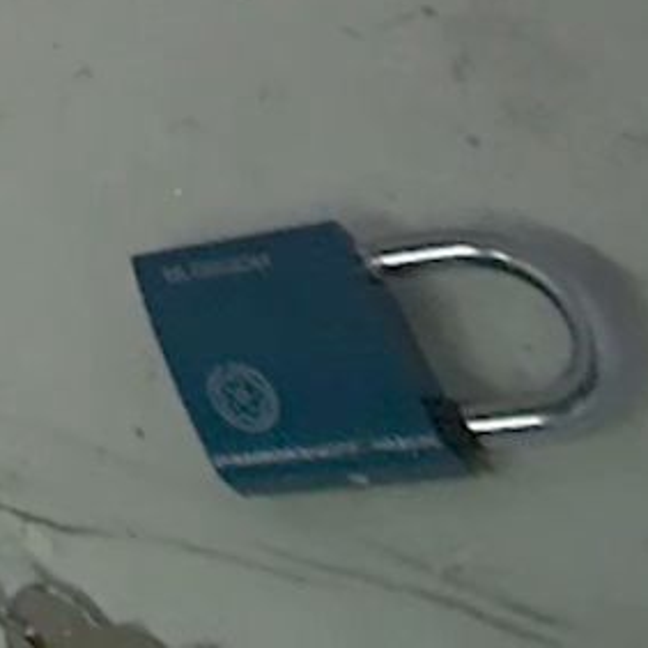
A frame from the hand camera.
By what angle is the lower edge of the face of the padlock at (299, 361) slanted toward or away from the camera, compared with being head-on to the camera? 22 degrees toward the camera
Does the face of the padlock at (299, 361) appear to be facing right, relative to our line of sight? no
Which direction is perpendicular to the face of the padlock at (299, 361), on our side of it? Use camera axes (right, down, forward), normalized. [-0.33, -0.37, -0.87]
